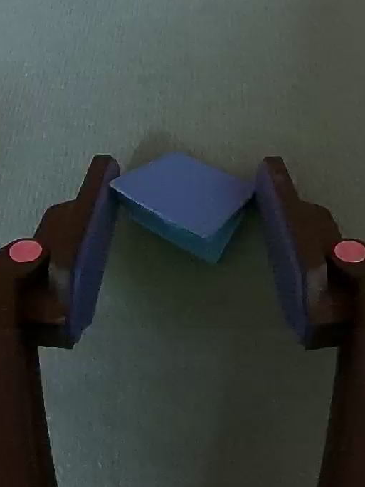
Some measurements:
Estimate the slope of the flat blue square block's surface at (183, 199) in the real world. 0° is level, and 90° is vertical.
27 degrees
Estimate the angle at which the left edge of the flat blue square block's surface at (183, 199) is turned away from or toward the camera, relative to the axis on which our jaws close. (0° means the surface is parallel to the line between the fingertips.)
Toward by 5 degrees
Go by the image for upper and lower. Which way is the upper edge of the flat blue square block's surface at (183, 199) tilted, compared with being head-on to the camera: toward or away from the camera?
Away
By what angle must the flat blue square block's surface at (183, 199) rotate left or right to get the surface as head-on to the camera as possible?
Turn it left by 8 degrees
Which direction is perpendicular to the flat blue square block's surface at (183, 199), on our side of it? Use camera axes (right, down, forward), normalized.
(0.09, -0.62, -0.78)
